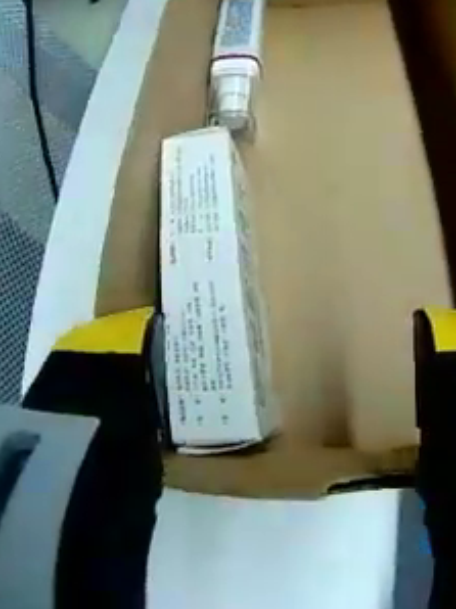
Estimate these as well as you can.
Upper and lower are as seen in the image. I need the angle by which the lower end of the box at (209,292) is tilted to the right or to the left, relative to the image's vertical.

4° right

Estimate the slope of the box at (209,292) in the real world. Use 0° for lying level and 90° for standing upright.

1°

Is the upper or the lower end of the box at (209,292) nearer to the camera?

lower

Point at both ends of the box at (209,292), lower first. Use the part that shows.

(226,452) and (201,129)

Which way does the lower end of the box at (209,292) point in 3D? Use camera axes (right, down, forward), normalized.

[0.08, 0.97, -0.24]

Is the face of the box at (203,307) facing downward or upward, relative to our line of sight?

up

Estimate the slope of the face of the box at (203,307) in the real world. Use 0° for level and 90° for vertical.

3°

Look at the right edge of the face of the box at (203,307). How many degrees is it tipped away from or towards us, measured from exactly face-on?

12° towards

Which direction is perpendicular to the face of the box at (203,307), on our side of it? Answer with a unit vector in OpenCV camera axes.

[-0.16, -0.23, -0.96]

